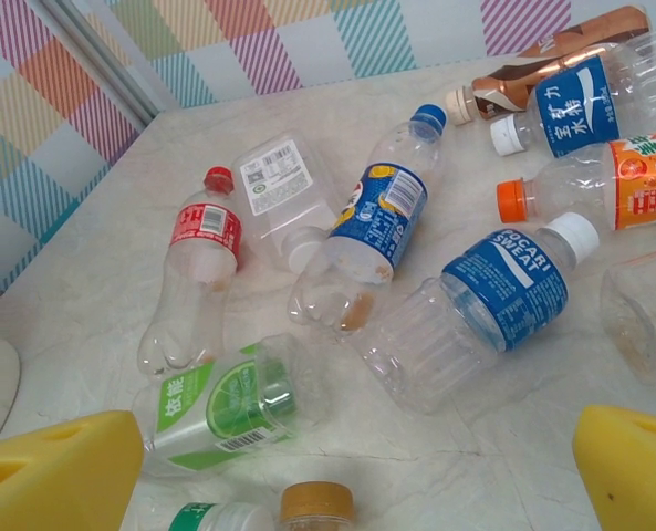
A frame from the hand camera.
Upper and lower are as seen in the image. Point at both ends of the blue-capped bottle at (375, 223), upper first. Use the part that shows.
(433, 104) and (320, 335)
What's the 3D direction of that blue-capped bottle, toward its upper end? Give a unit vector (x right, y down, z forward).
[0.42, -0.82, 0.38]
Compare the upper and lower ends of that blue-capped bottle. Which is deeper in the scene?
Upper
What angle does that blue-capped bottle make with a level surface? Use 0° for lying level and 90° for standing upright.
3°
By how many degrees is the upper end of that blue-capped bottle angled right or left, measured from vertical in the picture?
Right by 26°
